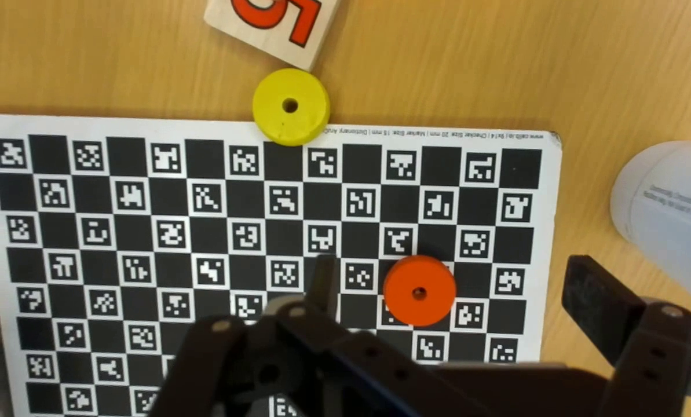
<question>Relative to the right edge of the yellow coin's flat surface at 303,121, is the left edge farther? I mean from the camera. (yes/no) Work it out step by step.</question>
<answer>Normal (right, down, forward): (-0.08, -0.02, -1.00)
Result: yes</answer>
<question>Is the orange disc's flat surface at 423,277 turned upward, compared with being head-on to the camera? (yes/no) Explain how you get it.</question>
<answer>Normal (right, down, forward): (-0.09, 0.20, -0.98)
Result: no</answer>
